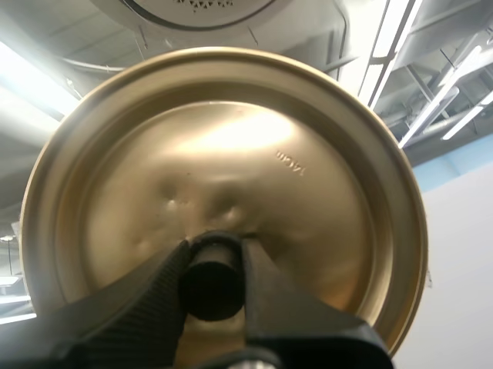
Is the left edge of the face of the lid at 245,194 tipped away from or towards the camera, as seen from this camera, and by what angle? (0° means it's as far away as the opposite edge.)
4 degrees away
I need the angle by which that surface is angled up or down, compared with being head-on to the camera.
6 degrees down
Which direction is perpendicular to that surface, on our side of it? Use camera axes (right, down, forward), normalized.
(-0.06, 0.07, -1.00)
